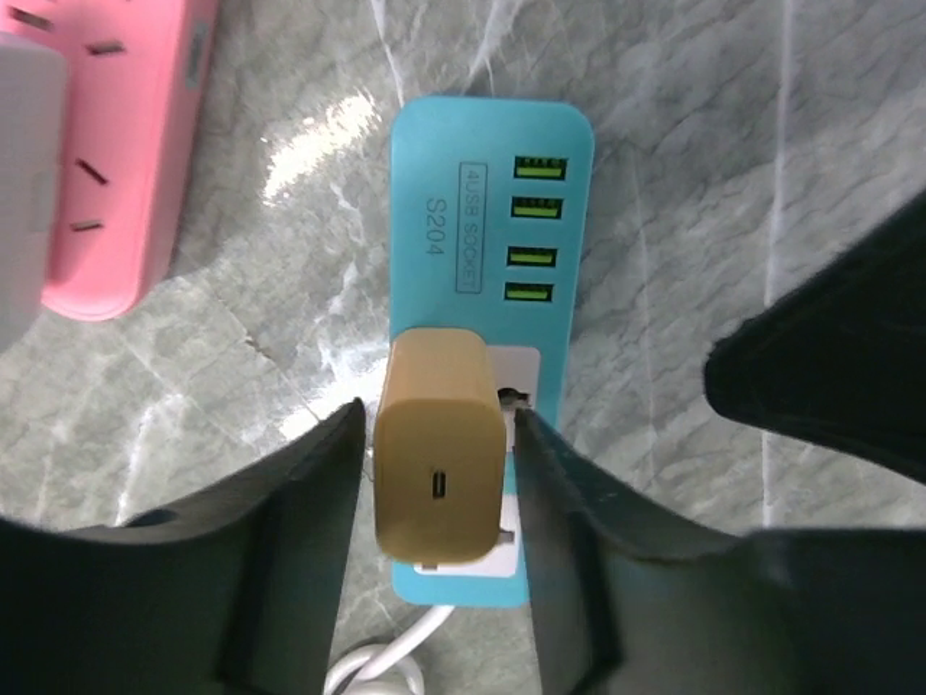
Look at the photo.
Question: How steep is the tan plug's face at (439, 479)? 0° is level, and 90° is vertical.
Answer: 4°

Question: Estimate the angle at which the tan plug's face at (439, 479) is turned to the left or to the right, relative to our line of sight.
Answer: to the right by 1°

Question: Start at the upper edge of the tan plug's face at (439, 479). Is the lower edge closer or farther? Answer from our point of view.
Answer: farther

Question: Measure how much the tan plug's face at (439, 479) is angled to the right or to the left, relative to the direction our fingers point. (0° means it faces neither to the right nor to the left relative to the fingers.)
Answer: to the right by 4°

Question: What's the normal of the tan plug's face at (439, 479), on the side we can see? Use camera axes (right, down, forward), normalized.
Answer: [0.06, 0.37, -0.93]

